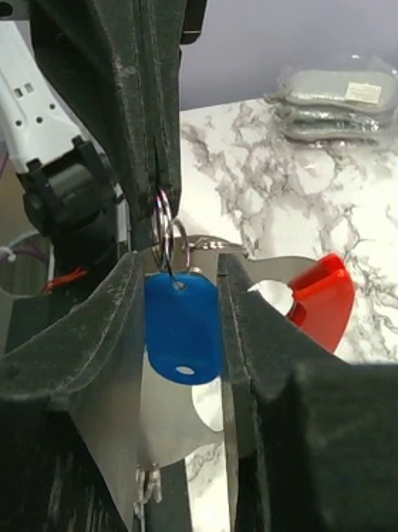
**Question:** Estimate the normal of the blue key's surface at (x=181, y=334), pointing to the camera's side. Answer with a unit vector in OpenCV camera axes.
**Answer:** [-0.12, 0.39, -0.91]

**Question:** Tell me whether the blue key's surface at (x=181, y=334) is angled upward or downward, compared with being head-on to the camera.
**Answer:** Downward.

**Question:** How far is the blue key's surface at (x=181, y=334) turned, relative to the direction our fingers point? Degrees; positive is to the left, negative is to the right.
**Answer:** 8

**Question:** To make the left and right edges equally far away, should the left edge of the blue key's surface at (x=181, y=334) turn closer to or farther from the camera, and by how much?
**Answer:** Turn it closer to the camera by 10 degrees.

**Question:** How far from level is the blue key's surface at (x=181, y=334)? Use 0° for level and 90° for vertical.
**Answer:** 62 degrees.

